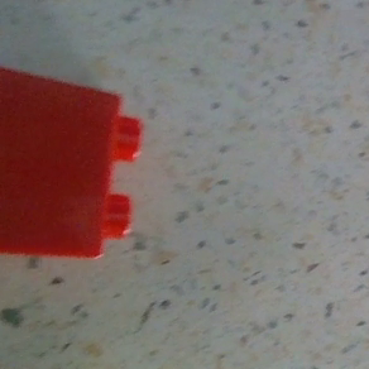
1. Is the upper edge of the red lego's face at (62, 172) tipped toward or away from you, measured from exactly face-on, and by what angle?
toward by 1 degree
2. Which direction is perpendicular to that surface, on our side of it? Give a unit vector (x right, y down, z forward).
x=0.21, y=0.04, z=-0.98
